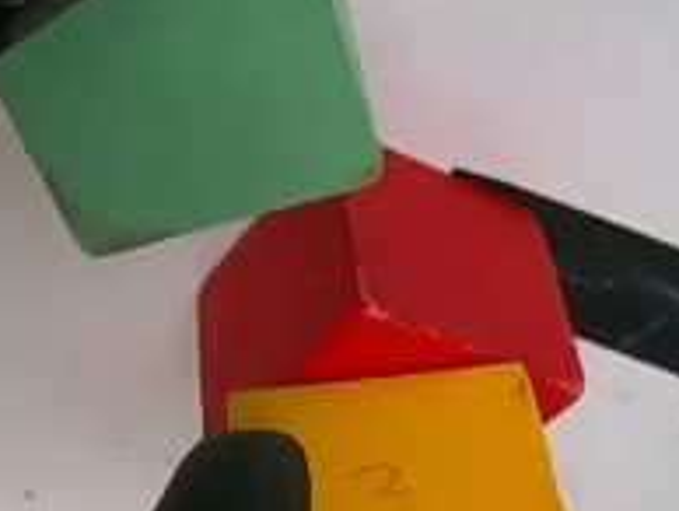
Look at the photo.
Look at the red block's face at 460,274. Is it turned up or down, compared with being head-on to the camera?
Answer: Up.
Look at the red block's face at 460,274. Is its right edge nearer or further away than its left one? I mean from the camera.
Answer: Further away.
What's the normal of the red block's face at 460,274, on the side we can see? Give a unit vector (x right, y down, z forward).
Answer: [0.57, -0.64, -0.51]
